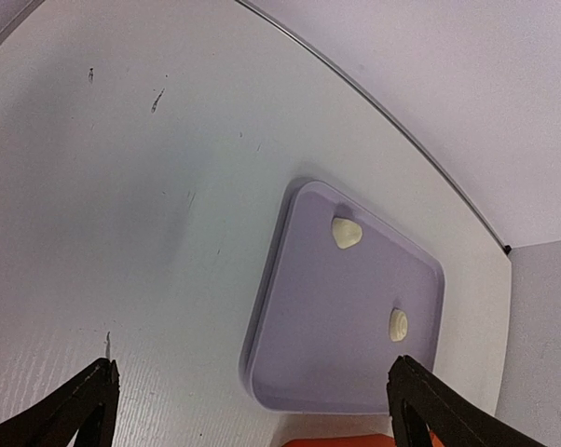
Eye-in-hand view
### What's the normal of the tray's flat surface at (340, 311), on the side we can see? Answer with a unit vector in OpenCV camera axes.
[0.58, -0.17, -0.79]

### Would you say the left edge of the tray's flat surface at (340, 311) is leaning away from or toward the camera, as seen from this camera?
Toward.

